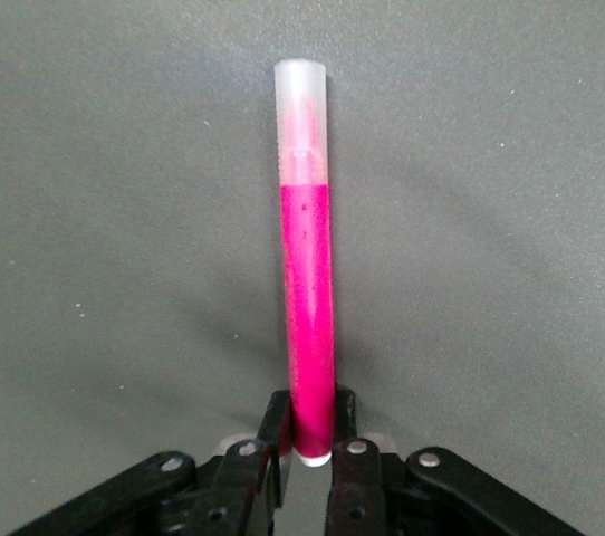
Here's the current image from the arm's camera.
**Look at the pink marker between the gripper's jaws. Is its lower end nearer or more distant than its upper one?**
more distant

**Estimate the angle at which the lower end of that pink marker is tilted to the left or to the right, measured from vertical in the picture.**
right by 2°

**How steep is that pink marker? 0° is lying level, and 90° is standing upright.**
1°

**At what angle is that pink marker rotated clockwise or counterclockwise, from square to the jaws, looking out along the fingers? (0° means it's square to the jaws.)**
0°

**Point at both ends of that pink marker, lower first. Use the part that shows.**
(x=315, y=466) and (x=301, y=59)

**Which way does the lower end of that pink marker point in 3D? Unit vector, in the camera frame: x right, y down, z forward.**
[0.04, 0.98, 0.19]

